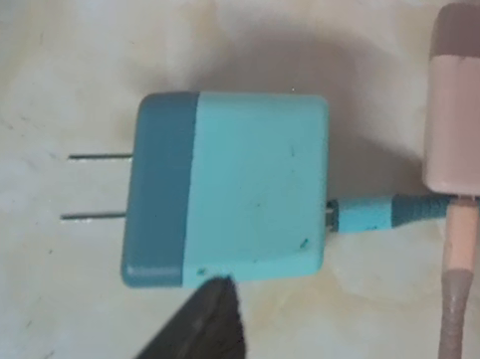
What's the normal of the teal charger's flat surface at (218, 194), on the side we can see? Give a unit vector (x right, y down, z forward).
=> [-0.07, 0.12, -0.99]
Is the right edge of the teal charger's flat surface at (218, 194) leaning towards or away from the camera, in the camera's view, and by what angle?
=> 5 degrees towards.
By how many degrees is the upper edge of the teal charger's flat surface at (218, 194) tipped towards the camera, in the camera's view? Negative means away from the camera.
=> 8
